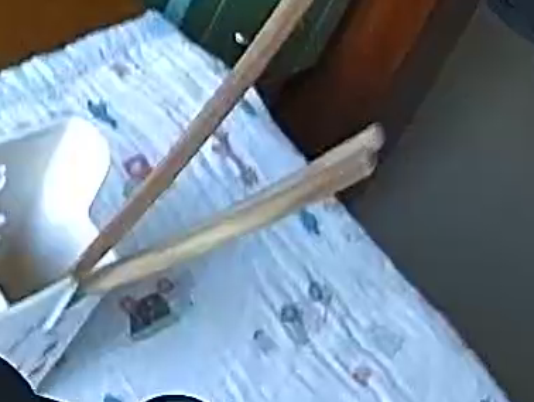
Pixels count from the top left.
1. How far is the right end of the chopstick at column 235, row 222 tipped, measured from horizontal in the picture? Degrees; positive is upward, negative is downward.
26
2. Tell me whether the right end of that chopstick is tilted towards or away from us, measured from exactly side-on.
towards
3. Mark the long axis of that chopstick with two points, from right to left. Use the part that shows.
column 387, row 143 and column 78, row 290
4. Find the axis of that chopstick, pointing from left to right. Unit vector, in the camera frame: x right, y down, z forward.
(0.79, -0.35, -0.51)
